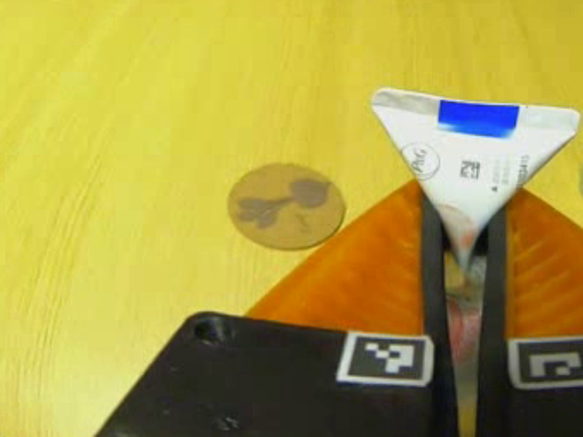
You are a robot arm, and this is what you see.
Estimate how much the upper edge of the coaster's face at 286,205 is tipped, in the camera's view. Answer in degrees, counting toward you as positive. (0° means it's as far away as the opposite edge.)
-28
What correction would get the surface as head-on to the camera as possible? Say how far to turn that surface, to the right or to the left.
Turn it 5° to the right.
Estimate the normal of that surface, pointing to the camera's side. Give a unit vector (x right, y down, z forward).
[-0.07, -0.45, -0.89]
